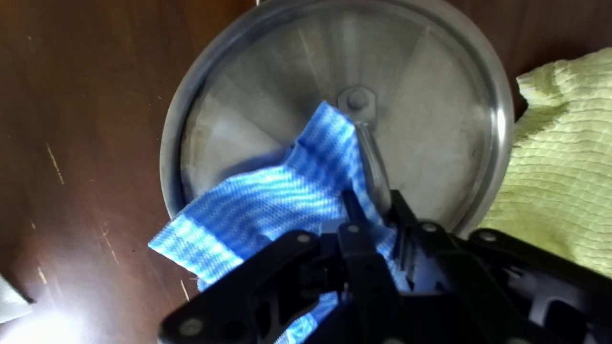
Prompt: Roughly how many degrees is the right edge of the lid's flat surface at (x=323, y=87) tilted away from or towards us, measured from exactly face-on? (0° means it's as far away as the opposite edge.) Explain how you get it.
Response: Normal (right, down, forward): x=0.08, y=0.34, z=-0.94
Result: Away from us by 7 deg

